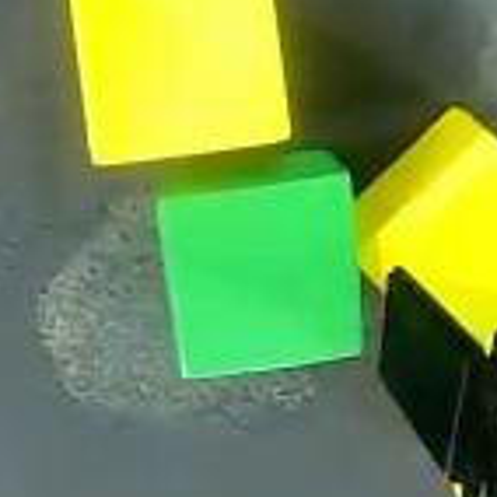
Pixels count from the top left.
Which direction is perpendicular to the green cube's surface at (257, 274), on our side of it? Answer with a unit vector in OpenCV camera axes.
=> [0.02, 0.26, -0.97]
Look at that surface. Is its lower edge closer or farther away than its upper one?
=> farther away
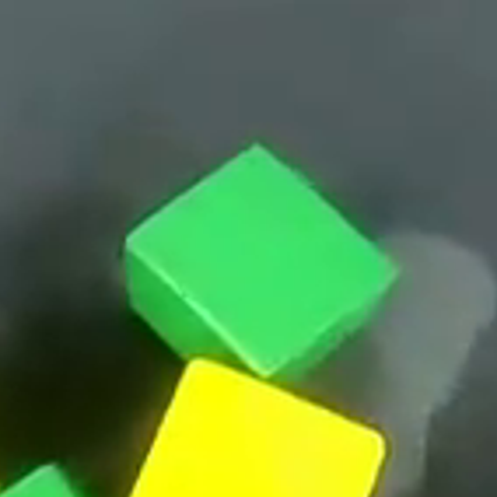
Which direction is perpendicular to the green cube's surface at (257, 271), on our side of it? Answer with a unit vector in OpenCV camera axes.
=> [0.10, -0.44, -0.89]
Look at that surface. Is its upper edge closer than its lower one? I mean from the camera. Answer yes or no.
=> no
